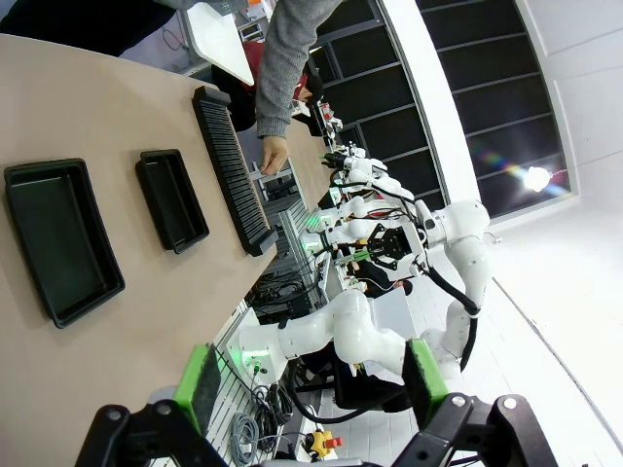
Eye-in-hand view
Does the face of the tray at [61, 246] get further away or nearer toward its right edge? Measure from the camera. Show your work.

Normal (right, down, forward): x=0.94, y=-0.26, z=-0.22
Result: further away

